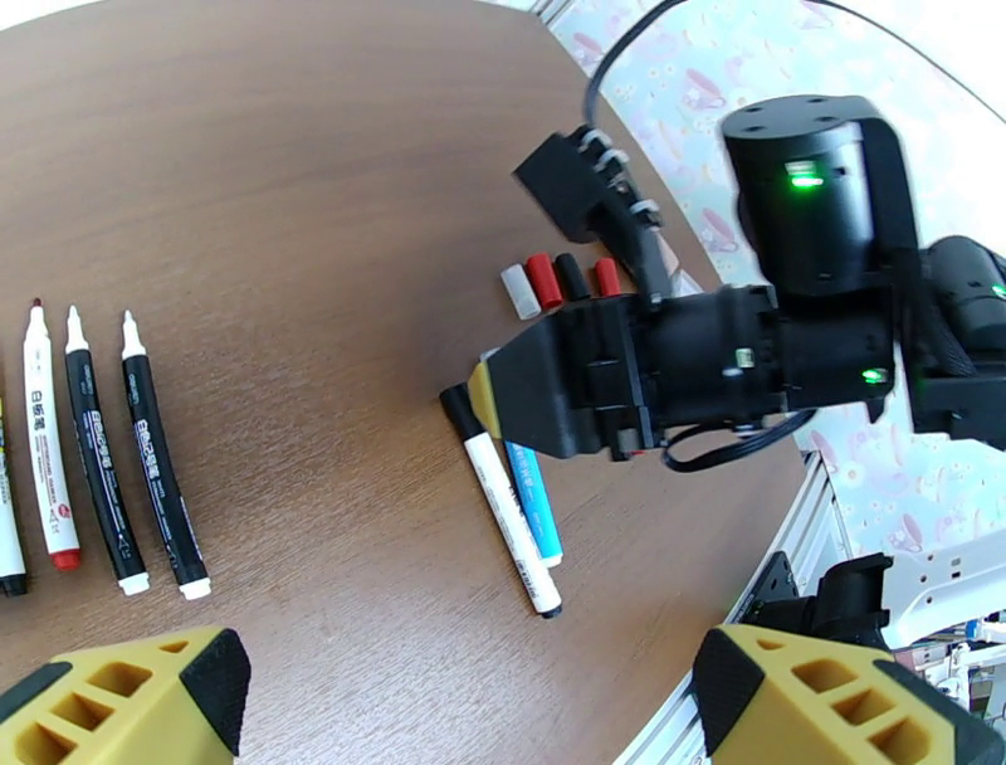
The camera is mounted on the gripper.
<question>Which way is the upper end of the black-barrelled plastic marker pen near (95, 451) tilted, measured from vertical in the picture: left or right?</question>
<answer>Left</answer>
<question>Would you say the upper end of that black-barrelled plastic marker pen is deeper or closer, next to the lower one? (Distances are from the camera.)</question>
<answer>Deeper</answer>
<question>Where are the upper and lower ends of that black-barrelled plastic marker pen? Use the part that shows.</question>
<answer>(72, 306) and (138, 593)</answer>
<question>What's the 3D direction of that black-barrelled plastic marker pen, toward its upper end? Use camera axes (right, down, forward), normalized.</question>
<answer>[-0.39, -0.91, 0.14]</answer>
